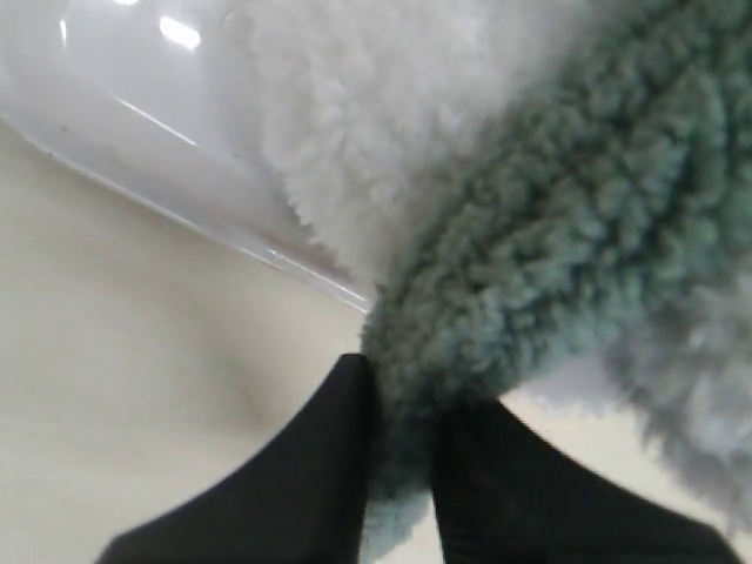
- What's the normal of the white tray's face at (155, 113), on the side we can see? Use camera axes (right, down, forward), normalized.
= [0.43, 0.35, -0.83]
